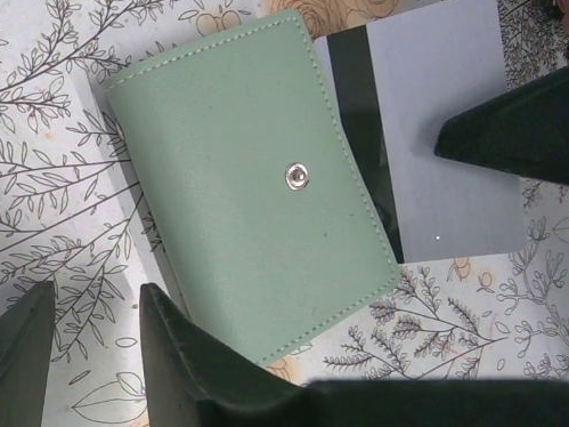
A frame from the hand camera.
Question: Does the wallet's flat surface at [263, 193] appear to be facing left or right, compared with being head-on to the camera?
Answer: Right.

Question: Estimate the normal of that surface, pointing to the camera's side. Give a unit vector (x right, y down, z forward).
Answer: x=0.67, y=-0.04, z=-0.74

